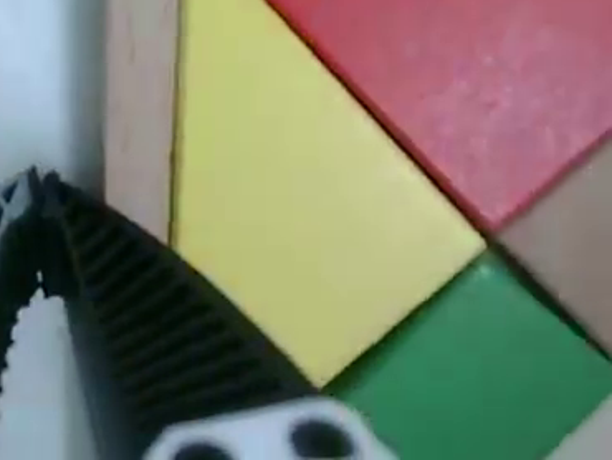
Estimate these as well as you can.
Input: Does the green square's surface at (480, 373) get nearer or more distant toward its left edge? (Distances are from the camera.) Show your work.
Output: Normal (right, down, forward): (0.32, 0.35, -0.88)
Result: Nearer.
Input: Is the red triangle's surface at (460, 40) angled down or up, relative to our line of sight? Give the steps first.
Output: Normal (right, down, forward): (0.31, 0.49, -0.81)
Result: Down.
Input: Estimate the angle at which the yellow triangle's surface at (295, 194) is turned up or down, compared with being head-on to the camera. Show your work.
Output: Normal (right, down, forward): (0.37, 0.45, -0.81)
Result: Down by 27°.
